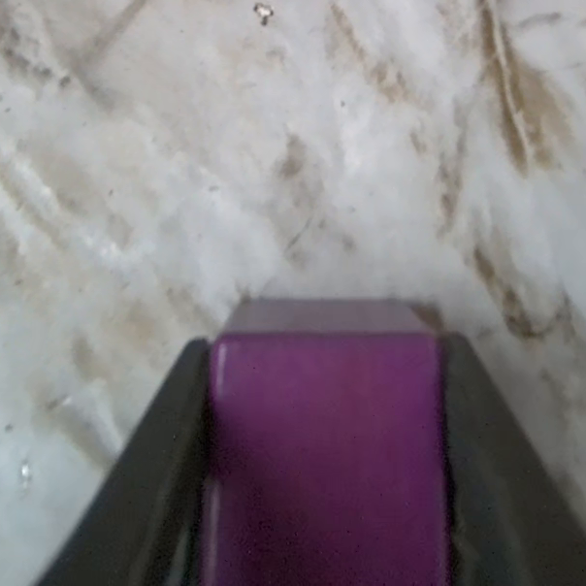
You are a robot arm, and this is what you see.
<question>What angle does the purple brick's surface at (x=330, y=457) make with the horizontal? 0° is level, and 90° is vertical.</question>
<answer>1°</answer>
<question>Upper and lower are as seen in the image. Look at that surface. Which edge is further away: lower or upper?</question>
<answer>lower</answer>
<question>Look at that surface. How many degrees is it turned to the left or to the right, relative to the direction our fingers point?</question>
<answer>right by 3°</answer>
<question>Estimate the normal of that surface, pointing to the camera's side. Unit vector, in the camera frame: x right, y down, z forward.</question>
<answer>x=-0.01, y=0.12, z=-0.99</answer>
